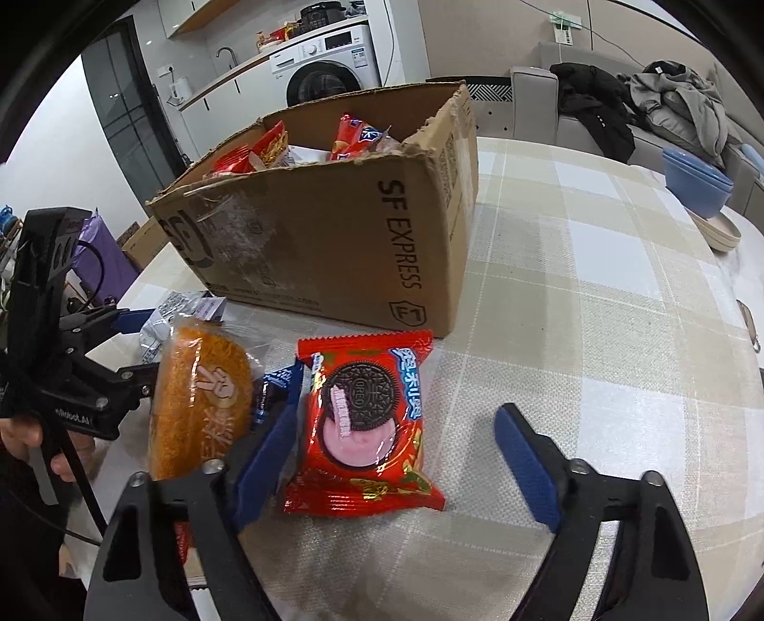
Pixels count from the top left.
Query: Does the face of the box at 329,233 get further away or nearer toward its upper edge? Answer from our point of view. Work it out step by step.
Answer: Normal (right, down, forward): (-0.31, 0.79, -0.53)
Result: Nearer
